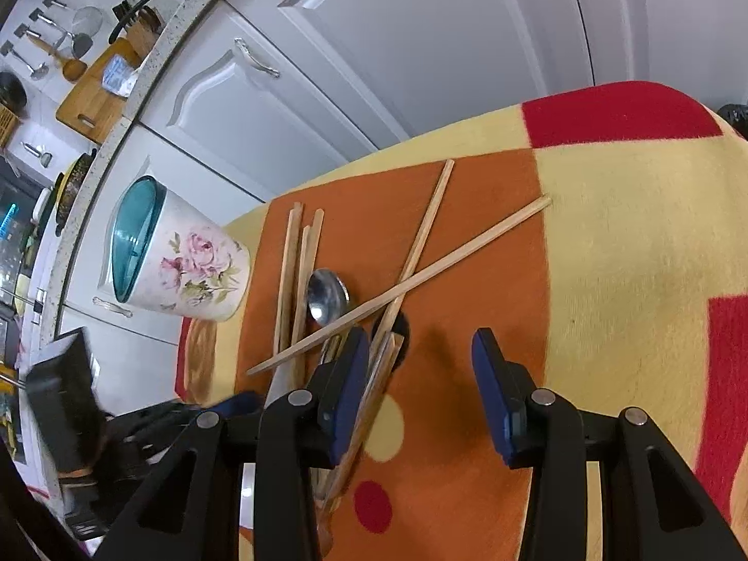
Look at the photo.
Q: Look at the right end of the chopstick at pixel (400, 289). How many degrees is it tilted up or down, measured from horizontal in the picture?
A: Up by 31°.
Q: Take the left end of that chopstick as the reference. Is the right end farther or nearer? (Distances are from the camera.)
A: Nearer.
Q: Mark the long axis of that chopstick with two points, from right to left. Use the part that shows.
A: (550, 198) and (248, 376)
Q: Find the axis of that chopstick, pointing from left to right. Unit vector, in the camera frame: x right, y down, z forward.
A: [0.79, -0.49, -0.37]
